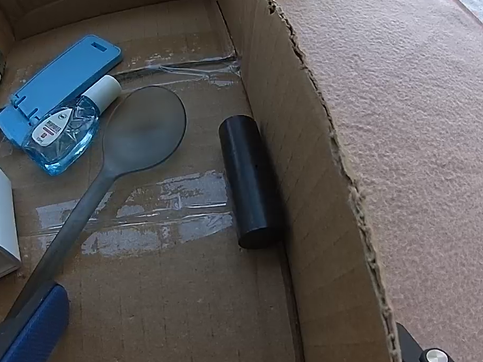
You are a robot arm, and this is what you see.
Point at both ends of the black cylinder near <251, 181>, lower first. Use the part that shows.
<265, 247> and <235, 115>
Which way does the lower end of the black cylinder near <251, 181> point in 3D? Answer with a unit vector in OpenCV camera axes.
(0.18, 0.83, -0.53)
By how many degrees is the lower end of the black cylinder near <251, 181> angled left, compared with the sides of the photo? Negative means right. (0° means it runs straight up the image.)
-13
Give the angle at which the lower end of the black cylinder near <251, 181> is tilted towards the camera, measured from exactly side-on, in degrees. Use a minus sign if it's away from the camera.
33
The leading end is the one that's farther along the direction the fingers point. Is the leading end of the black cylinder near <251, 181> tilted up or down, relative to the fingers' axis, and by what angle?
44 degrees up
